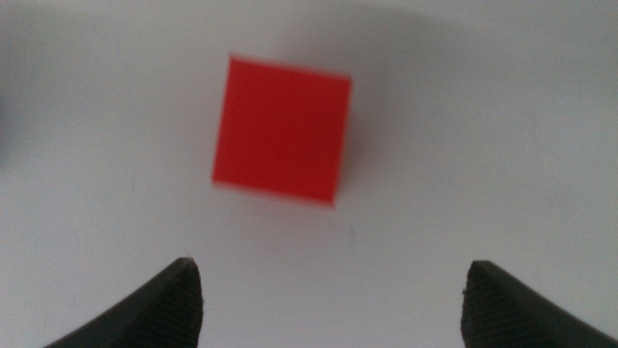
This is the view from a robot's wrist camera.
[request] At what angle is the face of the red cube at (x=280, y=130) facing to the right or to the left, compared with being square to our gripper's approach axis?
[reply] 2° left
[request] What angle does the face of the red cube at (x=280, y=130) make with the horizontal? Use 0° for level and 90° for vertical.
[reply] 1°
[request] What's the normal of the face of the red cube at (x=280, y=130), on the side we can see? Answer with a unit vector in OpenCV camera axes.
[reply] (-0.03, 0.03, -1.00)
